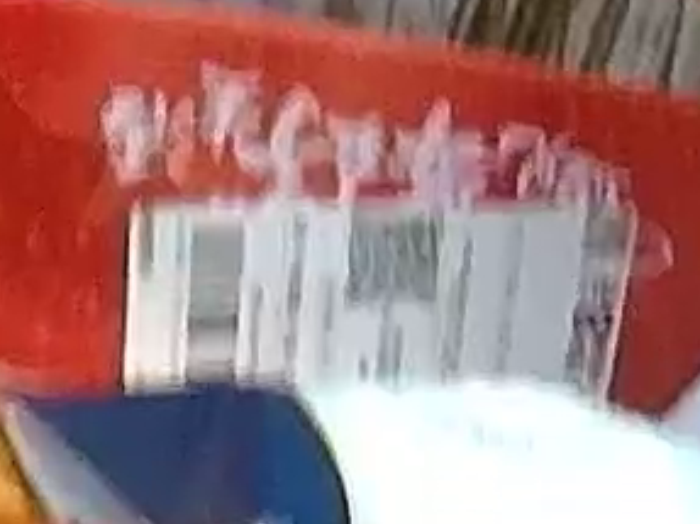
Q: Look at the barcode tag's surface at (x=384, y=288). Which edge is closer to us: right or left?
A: Left
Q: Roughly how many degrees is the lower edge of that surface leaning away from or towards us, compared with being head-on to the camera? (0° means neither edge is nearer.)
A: 22 degrees away
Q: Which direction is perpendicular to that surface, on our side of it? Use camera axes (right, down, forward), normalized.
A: x=0.28, y=0.34, z=-0.90
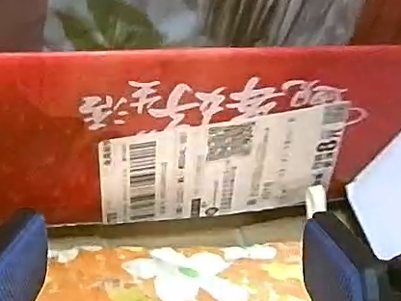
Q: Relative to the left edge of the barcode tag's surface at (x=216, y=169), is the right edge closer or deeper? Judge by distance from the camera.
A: Deeper
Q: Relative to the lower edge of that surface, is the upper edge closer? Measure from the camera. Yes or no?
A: Yes
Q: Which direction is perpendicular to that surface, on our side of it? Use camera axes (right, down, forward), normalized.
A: x=0.28, y=0.70, z=-0.66
